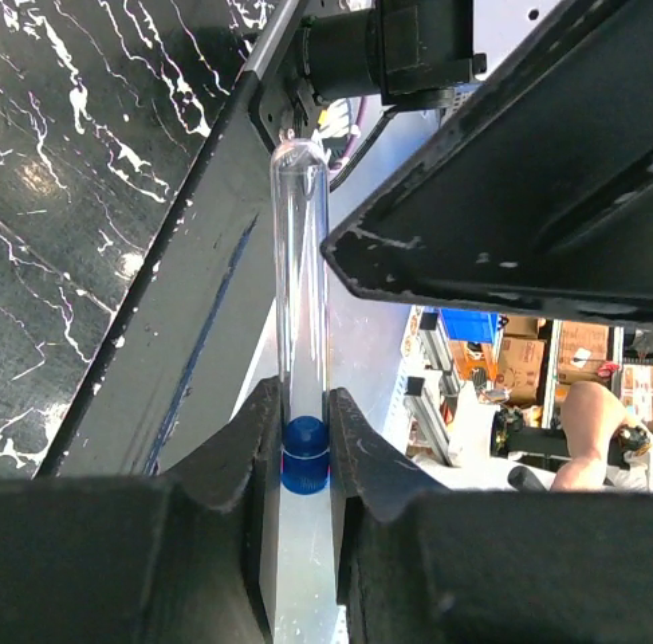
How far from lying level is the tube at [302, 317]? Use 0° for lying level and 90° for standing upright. 5°
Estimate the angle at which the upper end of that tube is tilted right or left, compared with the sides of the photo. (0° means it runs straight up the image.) left by 1°
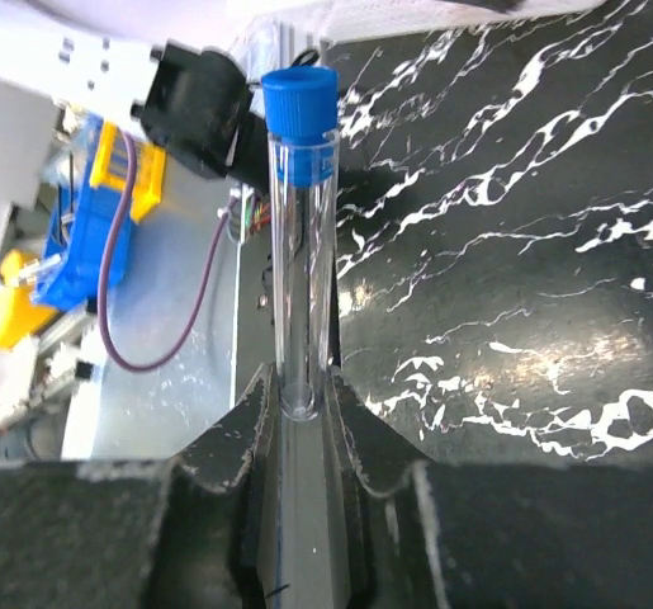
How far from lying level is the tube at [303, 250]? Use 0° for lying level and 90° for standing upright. 38°
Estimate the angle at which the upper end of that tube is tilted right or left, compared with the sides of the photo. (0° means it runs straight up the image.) left by 1°
